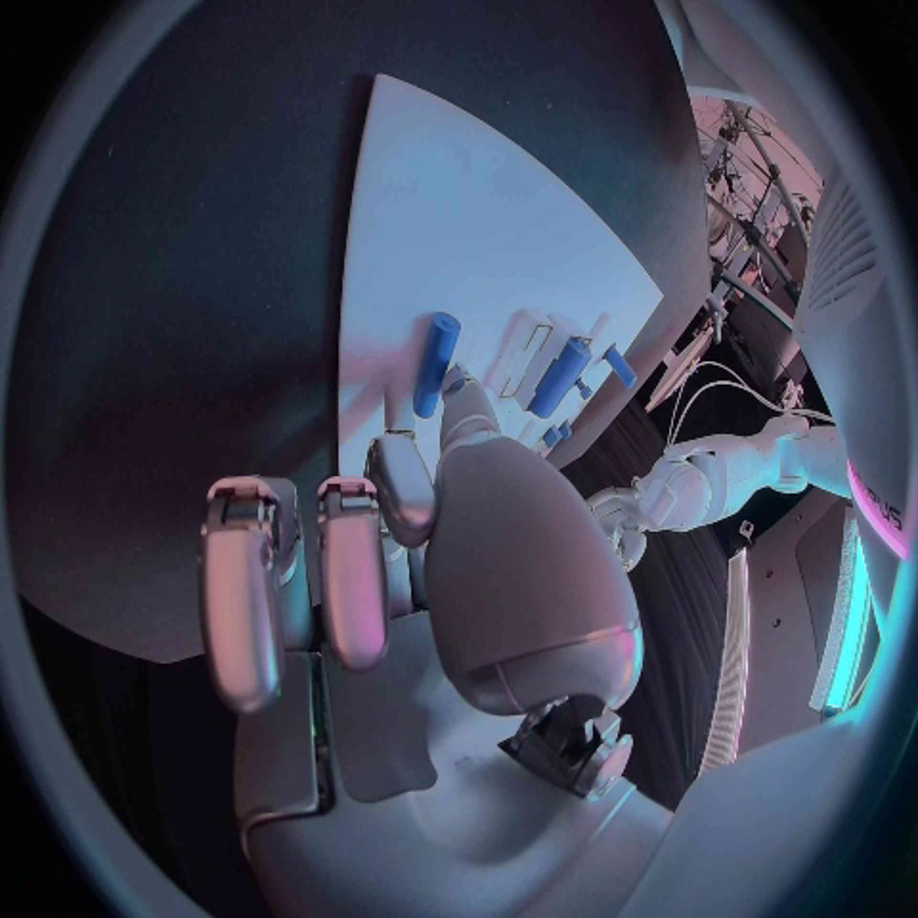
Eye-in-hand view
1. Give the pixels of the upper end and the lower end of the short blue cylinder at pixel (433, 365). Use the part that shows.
(447, 314) and (419, 416)
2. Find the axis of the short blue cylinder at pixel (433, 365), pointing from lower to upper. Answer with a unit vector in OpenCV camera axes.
x=0.33, y=-0.57, z=-0.75
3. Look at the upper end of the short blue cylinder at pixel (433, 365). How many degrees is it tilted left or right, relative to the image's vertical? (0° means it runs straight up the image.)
15 deg right.
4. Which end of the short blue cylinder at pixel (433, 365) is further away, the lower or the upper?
The lower end.
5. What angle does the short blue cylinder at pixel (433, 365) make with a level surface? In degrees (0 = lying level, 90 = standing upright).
2 deg.
